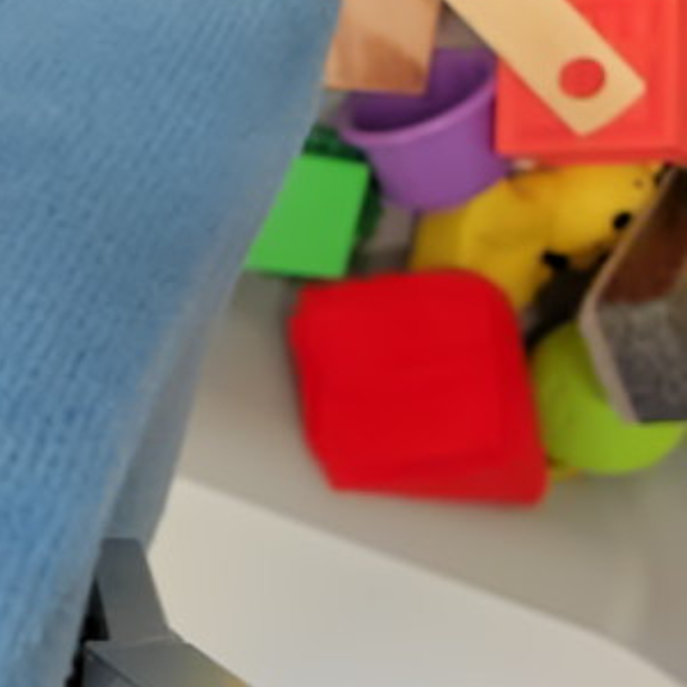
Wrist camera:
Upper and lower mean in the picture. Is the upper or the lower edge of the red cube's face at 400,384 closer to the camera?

The lower edge

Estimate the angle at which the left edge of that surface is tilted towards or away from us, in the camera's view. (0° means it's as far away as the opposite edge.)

Away from us by 5 degrees

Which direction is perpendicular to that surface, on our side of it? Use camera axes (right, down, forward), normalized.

x=-0.13, y=-0.25, z=-0.96

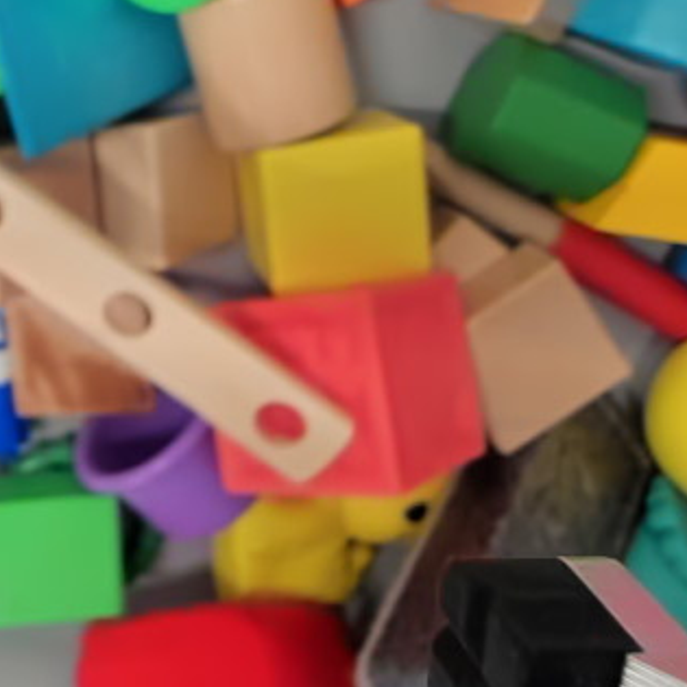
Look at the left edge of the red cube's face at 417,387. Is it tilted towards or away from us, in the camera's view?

Towards us

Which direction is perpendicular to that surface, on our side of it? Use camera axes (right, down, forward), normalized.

x=0.88, y=-0.08, z=-0.48

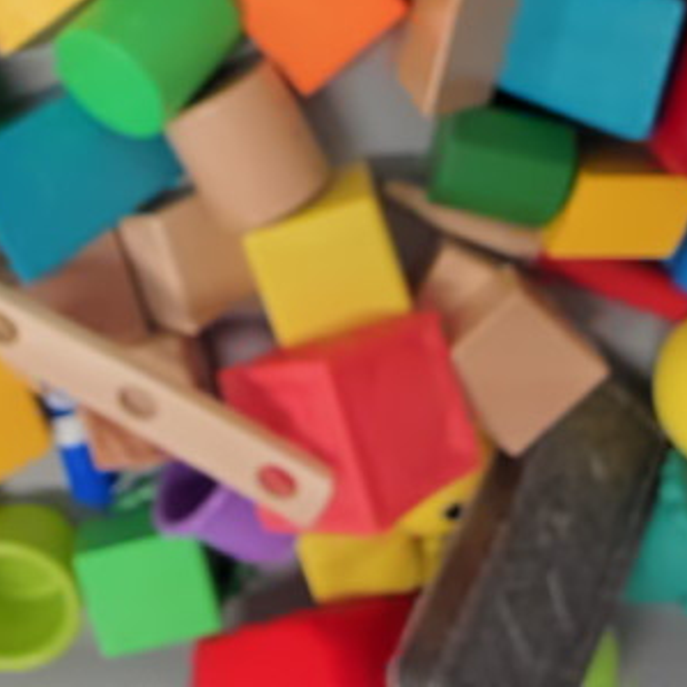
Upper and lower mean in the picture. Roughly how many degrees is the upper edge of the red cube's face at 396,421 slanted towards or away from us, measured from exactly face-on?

Away from us by 3 degrees

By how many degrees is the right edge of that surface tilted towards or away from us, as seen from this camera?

Away from us by 46 degrees

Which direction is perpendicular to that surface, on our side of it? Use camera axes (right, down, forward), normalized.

x=0.69, y=-0.08, z=-0.72

